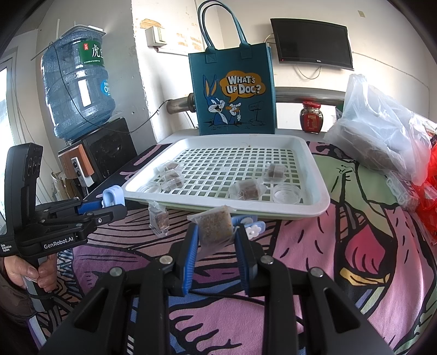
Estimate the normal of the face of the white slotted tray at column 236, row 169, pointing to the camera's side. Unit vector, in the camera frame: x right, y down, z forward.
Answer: x=-0.14, y=-0.85, z=-0.51
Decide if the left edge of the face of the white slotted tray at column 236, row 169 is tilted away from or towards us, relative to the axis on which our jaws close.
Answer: away
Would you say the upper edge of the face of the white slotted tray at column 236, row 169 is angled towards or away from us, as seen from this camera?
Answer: away
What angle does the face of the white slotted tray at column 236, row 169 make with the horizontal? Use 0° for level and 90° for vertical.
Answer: 0 deg
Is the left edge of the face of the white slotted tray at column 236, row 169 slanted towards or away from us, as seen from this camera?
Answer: away
